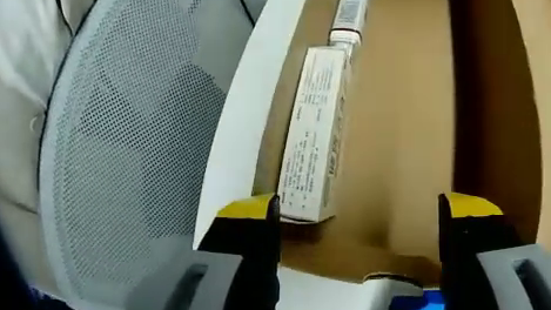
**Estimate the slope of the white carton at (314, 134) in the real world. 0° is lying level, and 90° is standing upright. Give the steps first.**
Ends: upper (330, 46); lower (302, 221)
Axis, lower to upper (right, down, forward): (0.19, -0.98, 0.09)
Up: (-0.38, -0.18, -0.91)
Result: 1°

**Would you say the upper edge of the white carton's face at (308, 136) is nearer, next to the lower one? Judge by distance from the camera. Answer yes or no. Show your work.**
Normal (right, down, forward): (-0.34, -0.17, -0.92)
Result: no

